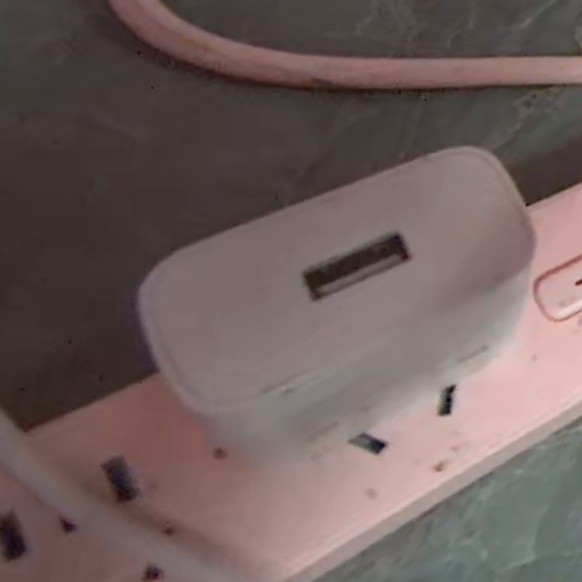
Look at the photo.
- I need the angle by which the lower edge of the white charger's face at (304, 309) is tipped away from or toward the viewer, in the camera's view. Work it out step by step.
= Normal (right, down, forward): [-0.12, -0.27, -0.96]
Result: Toward by 15°
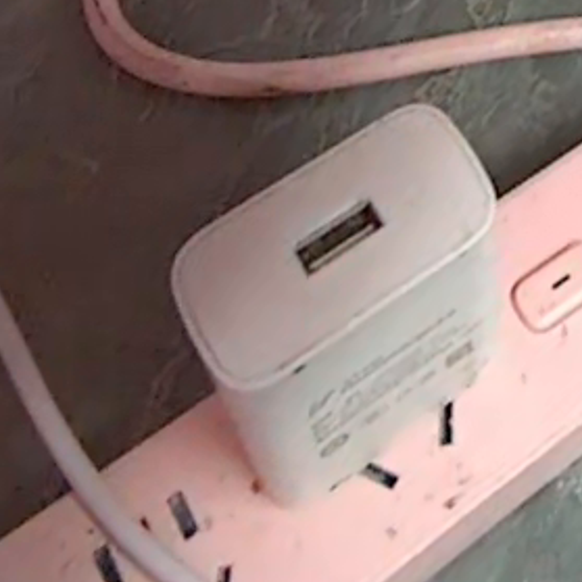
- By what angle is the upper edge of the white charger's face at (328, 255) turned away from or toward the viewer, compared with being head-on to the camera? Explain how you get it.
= Normal (right, down, forward): [-0.11, -0.34, -0.93]
Result: Away by 21°
